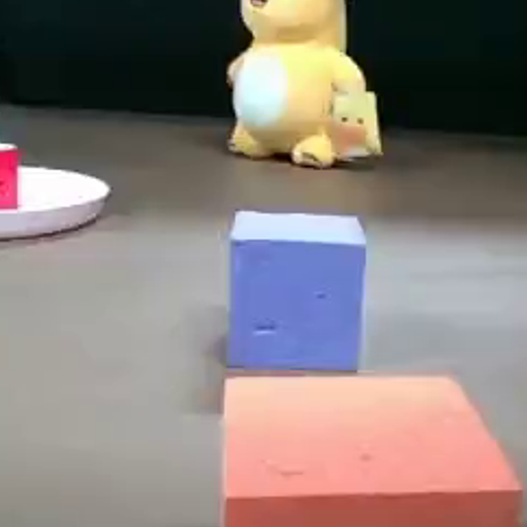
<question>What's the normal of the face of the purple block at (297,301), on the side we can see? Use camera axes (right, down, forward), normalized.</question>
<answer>(-0.03, 0.30, -0.95)</answer>
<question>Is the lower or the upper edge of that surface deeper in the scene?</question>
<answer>The lower edge.</answer>
